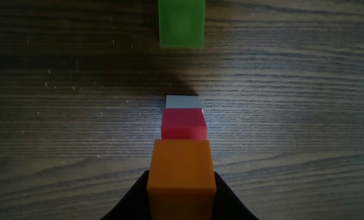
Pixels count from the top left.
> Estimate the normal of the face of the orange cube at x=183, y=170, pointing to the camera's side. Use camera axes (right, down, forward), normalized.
[0.03, -0.82, -0.58]
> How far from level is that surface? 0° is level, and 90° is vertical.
78 degrees.
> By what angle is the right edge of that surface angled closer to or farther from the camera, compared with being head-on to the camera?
3 degrees farther.
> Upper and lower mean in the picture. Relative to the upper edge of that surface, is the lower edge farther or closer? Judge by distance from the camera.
Closer.
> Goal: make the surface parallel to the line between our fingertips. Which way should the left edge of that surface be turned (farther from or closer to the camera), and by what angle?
Turn it 3 degrees farther from the camera.
